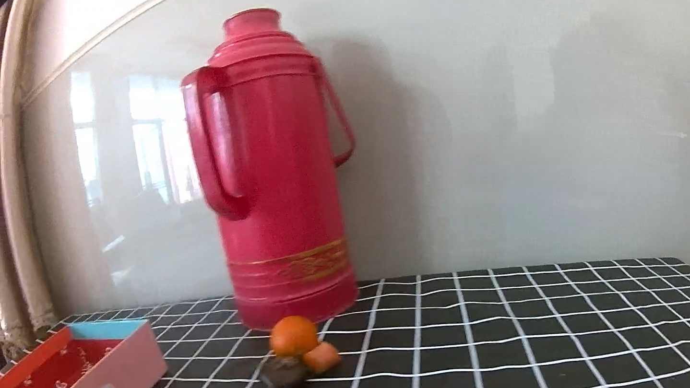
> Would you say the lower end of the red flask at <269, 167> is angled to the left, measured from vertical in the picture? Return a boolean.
False
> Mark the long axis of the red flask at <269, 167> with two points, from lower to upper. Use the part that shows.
<304, 325> and <248, 10>
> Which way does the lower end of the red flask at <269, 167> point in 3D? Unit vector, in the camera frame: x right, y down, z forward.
[0.16, 0.98, 0.11]
